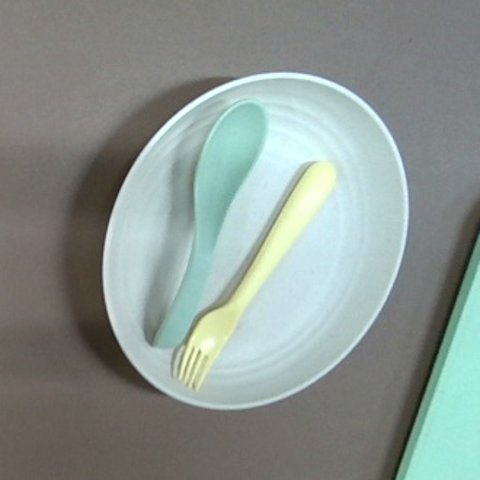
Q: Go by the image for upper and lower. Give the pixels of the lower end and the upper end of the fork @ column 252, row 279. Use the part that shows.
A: column 180, row 381 and column 333, row 164
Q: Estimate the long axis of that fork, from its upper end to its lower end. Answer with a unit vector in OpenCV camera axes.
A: x=-0.53, y=0.83, z=-0.19
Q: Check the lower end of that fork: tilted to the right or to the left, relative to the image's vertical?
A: Left.
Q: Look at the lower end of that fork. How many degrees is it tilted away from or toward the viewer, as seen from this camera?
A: 9° toward.
